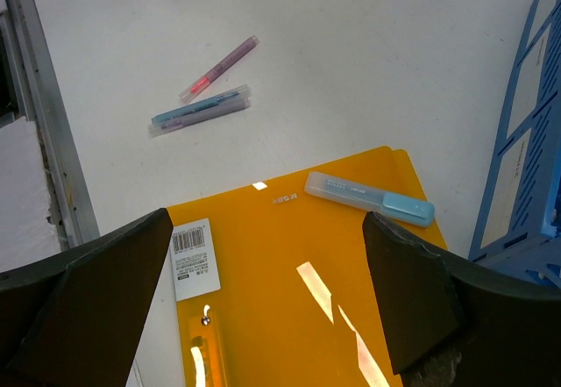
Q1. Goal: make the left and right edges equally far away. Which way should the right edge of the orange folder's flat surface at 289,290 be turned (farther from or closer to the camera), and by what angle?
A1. Turn it 5° farther from the camera

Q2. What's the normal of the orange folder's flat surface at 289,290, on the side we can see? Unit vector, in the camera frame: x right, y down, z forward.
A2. x=-0.11, y=-0.37, z=-0.92

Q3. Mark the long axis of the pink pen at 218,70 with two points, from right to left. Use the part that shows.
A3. 256,38 and 181,101

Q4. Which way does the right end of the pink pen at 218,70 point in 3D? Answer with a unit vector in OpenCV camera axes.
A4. x=0.71, y=-0.69, z=0.14

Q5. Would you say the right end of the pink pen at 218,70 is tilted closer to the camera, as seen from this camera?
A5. No

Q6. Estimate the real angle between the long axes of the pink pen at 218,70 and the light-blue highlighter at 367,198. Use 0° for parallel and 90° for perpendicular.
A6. 65°

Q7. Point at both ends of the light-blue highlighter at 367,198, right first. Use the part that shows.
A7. 434,217 and 306,180

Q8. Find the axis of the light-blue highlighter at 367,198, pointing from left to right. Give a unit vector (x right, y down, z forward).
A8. x=0.91, y=0.28, z=-0.29

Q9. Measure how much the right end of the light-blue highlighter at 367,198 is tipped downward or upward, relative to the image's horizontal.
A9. 16° down

